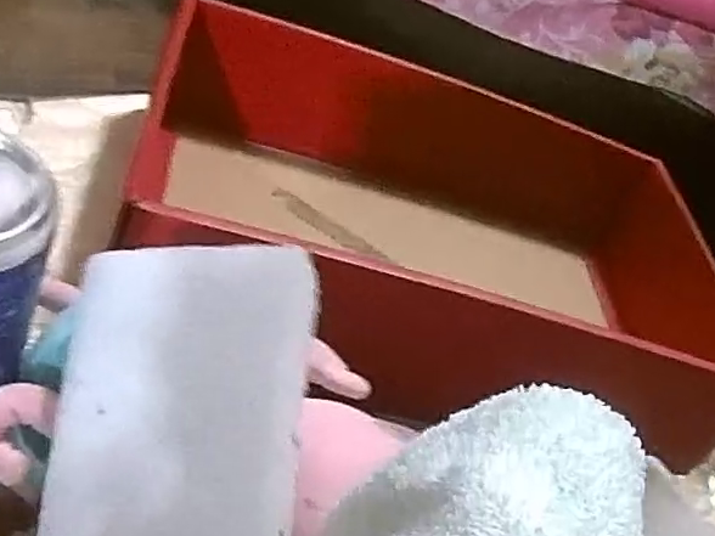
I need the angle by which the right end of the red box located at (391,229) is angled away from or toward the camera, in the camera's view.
19 degrees away.
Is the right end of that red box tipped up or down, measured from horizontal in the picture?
Down.
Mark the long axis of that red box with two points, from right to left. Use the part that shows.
(613,299) and (169,166)
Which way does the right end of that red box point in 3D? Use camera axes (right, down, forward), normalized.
[0.92, 0.26, 0.29]
